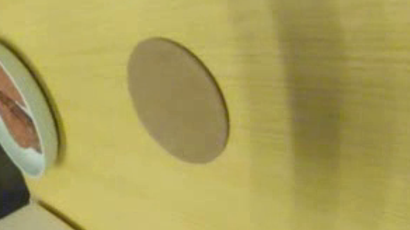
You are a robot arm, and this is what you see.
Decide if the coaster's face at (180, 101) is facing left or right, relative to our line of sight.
Left
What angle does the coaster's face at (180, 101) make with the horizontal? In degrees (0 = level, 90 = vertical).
1°
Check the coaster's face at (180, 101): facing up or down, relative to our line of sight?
Down
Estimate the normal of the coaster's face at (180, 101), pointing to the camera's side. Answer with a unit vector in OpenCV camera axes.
x=-0.67, y=0.42, z=-0.61
